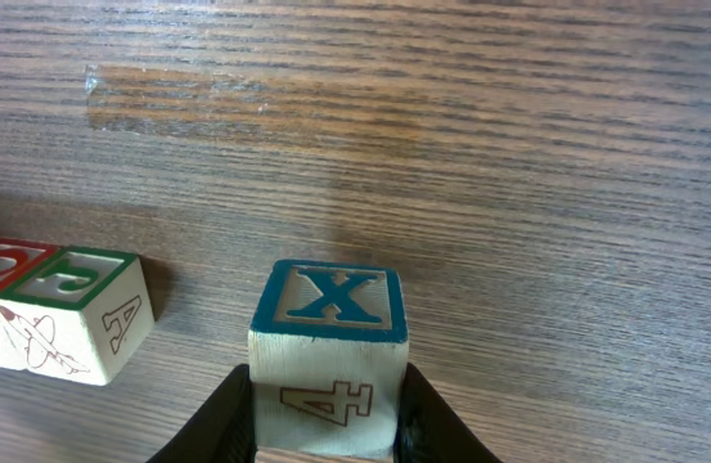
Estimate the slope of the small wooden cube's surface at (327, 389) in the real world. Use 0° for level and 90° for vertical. 9 deg
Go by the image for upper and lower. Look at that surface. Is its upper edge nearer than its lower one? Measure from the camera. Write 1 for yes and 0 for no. 1
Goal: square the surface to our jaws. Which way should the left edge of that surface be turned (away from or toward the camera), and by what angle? turn it toward the camera by 5 deg
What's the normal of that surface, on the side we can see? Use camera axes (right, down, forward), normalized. (-0.03, 0.38, -0.92)
